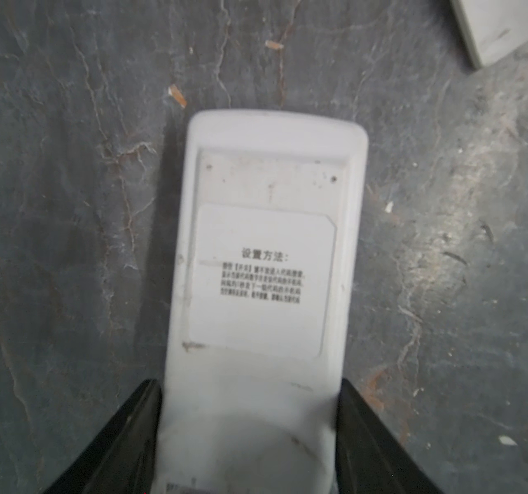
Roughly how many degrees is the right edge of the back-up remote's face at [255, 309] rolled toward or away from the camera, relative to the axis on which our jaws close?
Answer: 5° toward.
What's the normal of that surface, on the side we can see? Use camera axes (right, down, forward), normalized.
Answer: (0.01, 0.04, -1.00)
